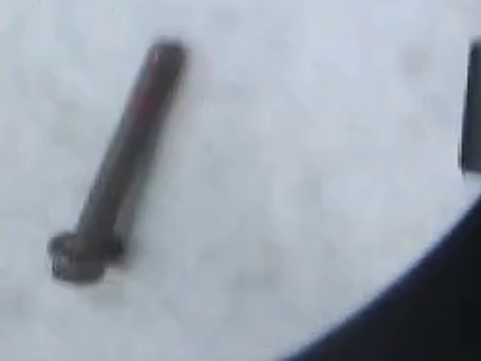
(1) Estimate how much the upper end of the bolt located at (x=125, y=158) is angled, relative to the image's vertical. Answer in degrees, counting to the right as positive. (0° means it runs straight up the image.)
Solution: 22
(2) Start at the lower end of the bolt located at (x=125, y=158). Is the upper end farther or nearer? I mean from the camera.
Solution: nearer
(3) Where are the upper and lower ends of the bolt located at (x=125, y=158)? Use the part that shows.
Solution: (x=172, y=43) and (x=75, y=283)
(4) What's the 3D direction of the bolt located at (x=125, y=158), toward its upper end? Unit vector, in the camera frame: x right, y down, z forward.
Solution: [0.30, -0.88, -0.38]
